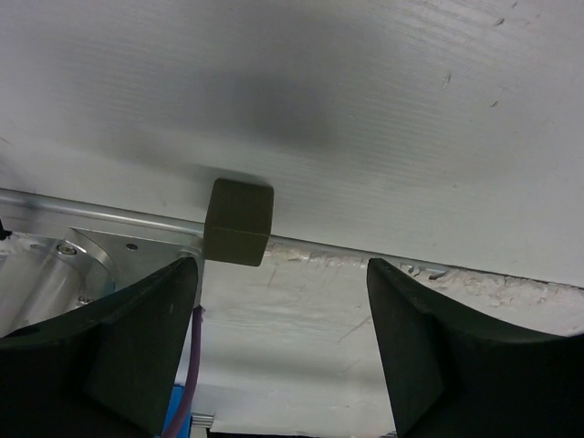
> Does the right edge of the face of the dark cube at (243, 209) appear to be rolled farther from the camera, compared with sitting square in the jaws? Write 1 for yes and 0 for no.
1
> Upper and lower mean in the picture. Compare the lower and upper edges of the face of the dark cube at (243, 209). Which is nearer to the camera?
the lower edge
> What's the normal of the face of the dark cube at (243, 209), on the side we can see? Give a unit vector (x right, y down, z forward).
x=0.20, y=-0.59, z=-0.78
